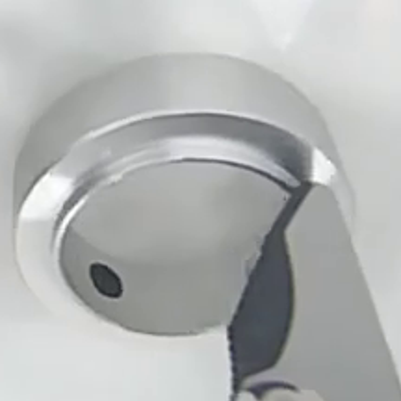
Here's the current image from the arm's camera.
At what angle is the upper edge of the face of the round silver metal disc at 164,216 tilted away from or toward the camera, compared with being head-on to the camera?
Toward by 34°
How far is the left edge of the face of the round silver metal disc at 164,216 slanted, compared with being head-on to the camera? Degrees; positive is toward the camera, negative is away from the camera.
8
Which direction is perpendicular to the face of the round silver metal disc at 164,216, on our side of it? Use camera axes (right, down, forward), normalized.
x=0.14, y=0.54, z=-0.83
